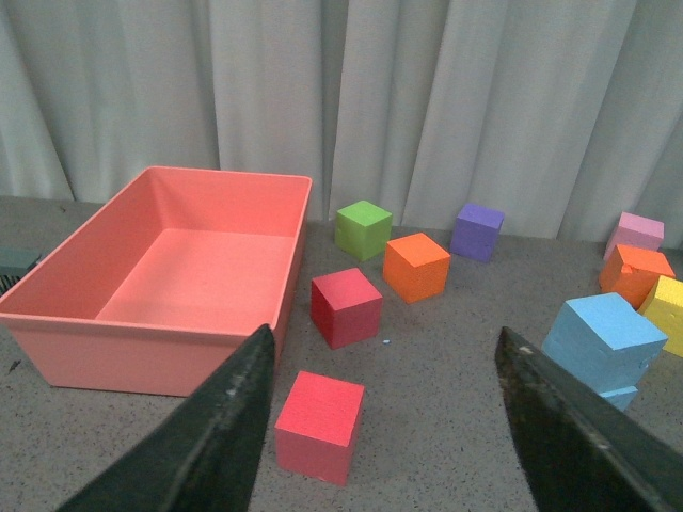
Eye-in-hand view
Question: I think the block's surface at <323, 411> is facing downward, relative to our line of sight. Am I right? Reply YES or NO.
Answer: NO

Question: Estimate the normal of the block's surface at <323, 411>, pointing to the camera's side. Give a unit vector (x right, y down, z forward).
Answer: [0.05, -0.81, -0.58]

